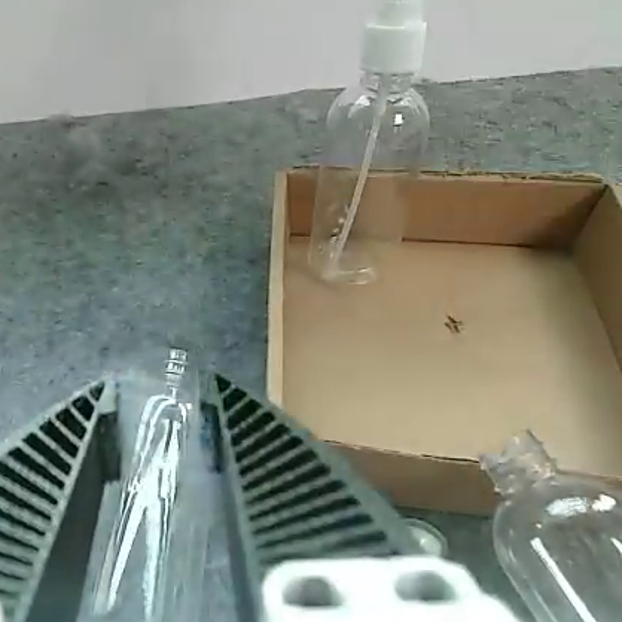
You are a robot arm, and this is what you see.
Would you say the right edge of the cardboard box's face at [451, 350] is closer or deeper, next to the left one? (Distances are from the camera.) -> deeper
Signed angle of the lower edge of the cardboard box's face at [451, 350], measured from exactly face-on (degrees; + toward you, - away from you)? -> 41
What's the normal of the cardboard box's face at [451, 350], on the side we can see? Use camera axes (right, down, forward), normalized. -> [0.11, -0.67, -0.73]
